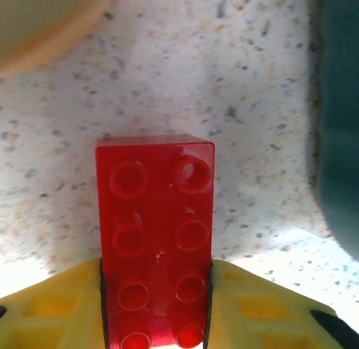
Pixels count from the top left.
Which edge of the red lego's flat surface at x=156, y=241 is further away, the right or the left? The right edge.
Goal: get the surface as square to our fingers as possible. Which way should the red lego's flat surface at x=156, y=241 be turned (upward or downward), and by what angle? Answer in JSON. {"turn": "down", "degrees": 14}
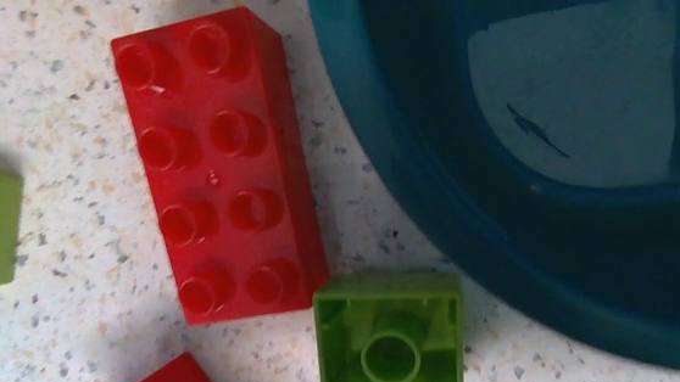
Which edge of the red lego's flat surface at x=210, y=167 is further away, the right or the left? The left edge.
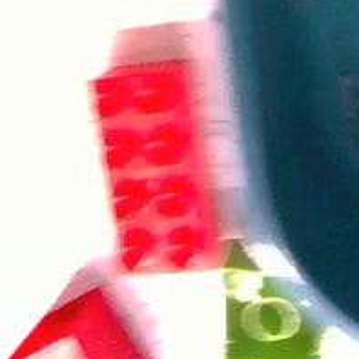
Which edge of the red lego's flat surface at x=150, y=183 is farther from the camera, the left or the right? The left edge.
